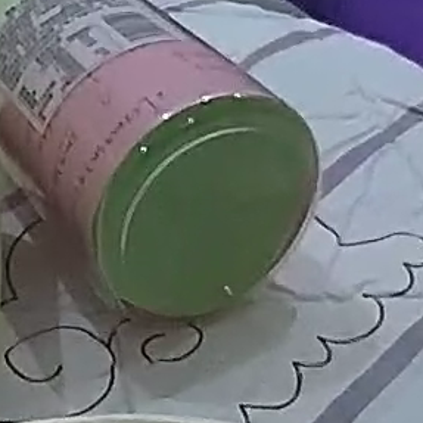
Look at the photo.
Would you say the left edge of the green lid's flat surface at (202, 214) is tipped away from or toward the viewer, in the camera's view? Toward the viewer.
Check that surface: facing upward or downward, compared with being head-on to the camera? Downward.
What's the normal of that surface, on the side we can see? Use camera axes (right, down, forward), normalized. x=0.51, y=0.50, z=-0.70
